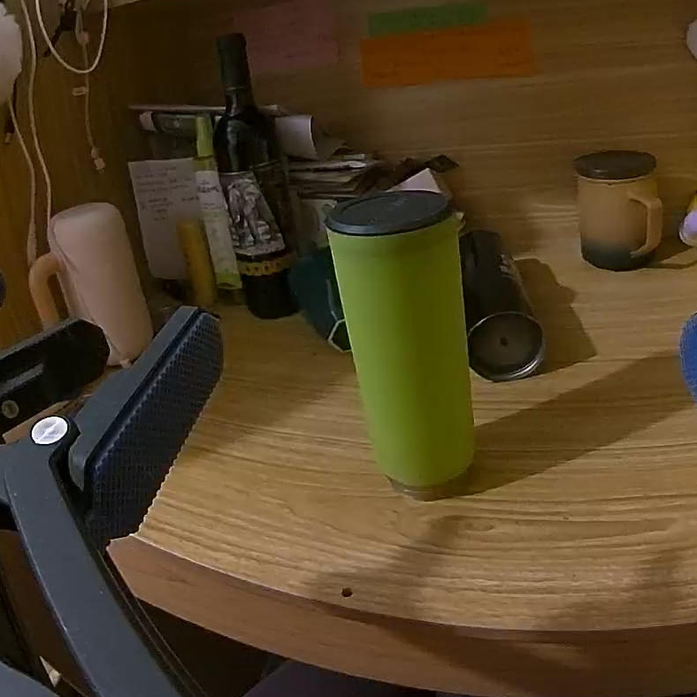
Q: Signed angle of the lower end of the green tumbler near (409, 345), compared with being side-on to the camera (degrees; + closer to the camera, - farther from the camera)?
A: -35
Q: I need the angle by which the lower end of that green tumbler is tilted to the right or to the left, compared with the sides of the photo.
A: 9° right
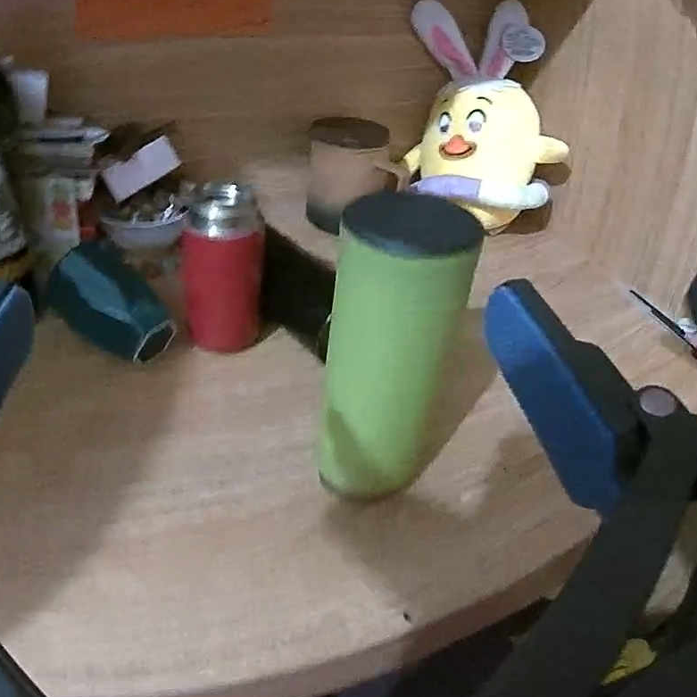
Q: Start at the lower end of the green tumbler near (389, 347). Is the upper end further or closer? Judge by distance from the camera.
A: closer
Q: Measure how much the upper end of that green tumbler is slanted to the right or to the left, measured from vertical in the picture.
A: 9° right
